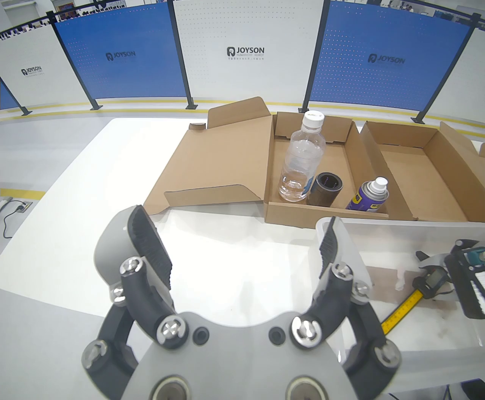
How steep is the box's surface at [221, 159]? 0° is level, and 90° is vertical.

14°.

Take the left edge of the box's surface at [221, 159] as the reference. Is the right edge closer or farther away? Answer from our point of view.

Closer.

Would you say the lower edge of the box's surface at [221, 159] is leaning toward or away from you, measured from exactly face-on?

Toward.

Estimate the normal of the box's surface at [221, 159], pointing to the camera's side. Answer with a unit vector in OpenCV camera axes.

(-0.25, -0.63, -0.73)

